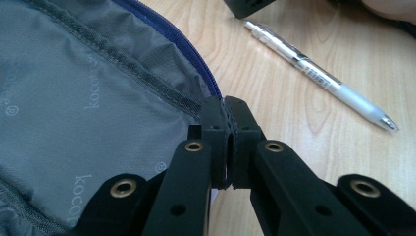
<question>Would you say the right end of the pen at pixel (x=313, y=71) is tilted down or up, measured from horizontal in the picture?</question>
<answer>down</answer>
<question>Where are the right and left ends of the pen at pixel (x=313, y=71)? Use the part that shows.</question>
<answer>(x=396, y=131) and (x=244, y=20)</answer>
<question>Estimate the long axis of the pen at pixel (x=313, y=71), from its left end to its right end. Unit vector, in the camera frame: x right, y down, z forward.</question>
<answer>x=0.75, y=0.64, z=-0.17</answer>
